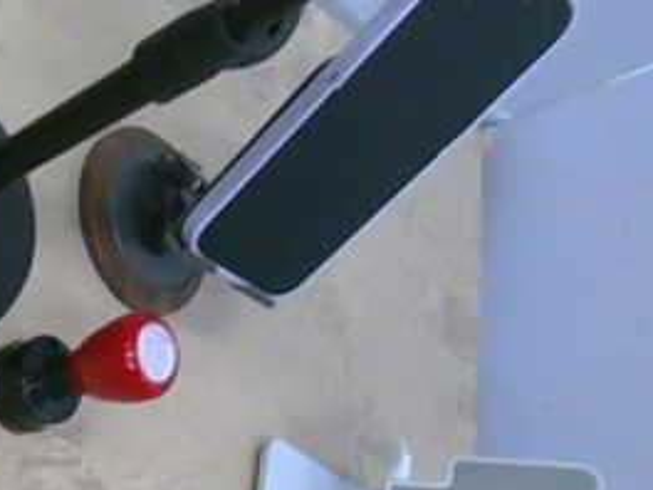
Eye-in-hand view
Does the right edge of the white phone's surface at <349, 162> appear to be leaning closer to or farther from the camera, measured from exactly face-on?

Farther

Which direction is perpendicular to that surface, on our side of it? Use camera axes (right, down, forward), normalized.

(0.46, 0.58, -0.67)

